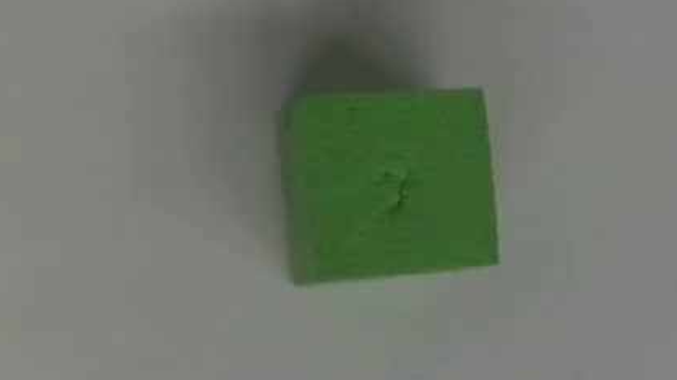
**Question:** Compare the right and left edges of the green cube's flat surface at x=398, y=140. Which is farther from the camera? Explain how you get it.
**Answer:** Normal (right, down, forward): (0.17, -0.14, -0.98)
Result: The right edge

